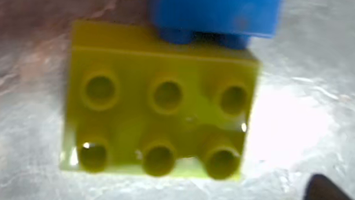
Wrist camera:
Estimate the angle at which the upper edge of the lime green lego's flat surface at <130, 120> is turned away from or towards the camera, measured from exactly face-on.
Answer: 29° towards the camera
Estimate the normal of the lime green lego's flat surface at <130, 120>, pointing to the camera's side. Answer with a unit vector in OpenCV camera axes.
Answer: (0.19, 0.44, -0.88)
